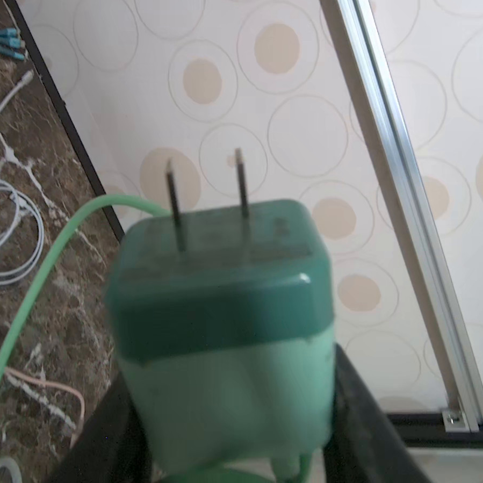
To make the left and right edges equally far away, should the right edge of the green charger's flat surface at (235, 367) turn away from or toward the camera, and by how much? Turn it 1° toward the camera
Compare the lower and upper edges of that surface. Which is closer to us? Upper
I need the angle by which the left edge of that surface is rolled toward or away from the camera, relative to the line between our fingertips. 0°
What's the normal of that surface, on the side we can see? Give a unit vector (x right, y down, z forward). (0.03, 0.49, -0.87)
